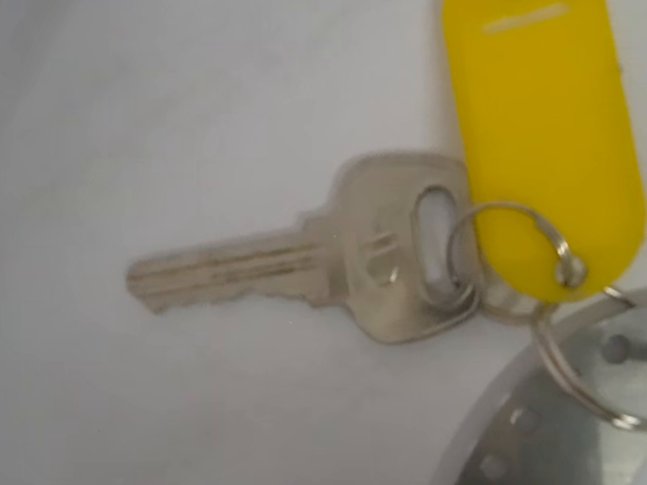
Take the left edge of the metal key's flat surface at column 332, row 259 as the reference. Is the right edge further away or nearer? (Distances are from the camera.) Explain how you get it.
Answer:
Normal (right, down, forward): [-0.21, -0.03, -0.98]
Result: Nearer
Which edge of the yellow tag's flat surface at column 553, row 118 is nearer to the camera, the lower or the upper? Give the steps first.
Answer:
Normal (right, down, forward): [-0.24, -0.13, -0.96]
Result: The lower edge
